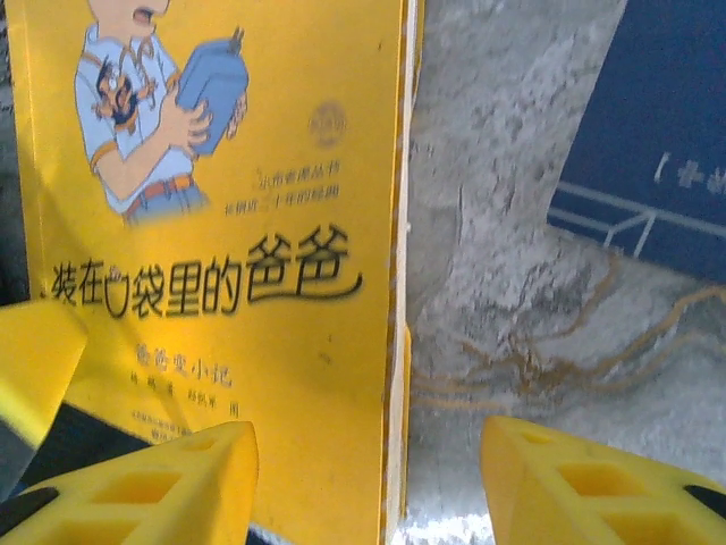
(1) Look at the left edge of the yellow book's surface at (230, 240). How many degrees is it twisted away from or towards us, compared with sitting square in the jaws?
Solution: 26° away
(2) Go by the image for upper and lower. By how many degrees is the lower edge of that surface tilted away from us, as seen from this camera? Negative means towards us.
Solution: 2
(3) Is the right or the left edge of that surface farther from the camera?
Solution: left
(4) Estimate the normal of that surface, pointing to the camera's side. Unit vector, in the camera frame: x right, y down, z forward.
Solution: x=-0.44, y=0.09, z=-0.89
